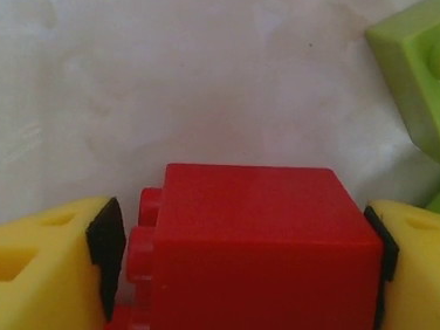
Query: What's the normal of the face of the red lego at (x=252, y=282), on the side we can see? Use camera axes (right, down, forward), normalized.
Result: x=0.03, y=0.32, z=-0.95
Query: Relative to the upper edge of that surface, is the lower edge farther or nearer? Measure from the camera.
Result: Farther
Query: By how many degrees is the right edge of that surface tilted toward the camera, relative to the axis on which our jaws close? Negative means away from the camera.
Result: -4
